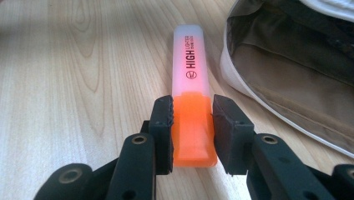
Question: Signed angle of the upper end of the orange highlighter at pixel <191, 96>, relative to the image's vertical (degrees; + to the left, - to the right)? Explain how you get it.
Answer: Ends: upper <187, 24>; lower <195, 167>
Result: 3

